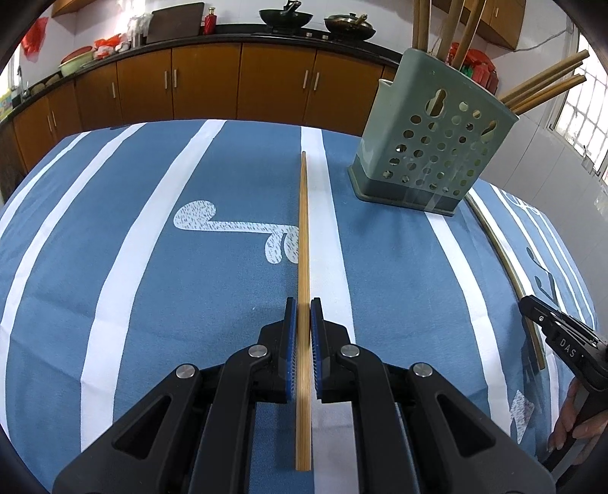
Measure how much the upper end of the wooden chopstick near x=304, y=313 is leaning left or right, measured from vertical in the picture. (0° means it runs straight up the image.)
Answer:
0 degrees
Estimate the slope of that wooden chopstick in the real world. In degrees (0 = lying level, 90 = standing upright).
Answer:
1 degree
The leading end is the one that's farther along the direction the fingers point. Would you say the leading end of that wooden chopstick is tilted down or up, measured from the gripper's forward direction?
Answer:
up
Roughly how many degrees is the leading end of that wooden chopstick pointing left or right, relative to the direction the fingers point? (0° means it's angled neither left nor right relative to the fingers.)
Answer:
0 degrees
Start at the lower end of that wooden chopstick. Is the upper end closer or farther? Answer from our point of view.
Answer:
farther
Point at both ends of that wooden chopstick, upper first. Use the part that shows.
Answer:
x=303, y=151 and x=303, y=471
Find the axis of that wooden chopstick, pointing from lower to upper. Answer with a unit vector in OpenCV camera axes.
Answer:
x=0.00, y=-0.76, z=0.65
